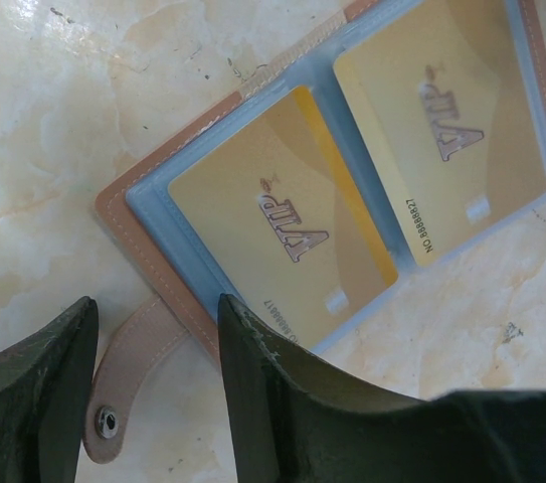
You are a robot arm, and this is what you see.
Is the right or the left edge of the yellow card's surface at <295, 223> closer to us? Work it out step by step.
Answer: Normal (right, down, forward): (0.44, 0.30, -0.84)
Result: the left edge
